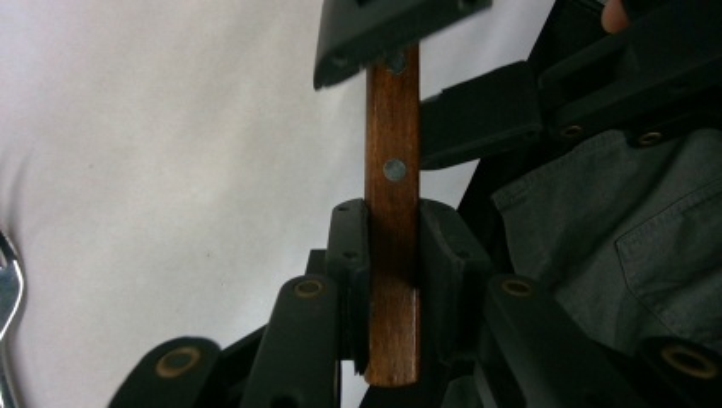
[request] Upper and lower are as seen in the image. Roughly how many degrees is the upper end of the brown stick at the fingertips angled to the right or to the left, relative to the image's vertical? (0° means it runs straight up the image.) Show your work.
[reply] Ends: upper (391, 47); lower (395, 387)
Result: to the left by 1 deg
